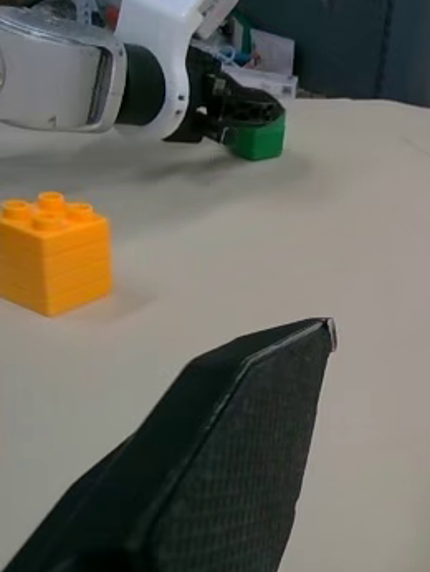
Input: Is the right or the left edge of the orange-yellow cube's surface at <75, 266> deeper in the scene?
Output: The right edge
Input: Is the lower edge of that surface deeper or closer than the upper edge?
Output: Deeper
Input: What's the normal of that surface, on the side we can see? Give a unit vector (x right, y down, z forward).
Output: [0.76, 0.30, -0.57]
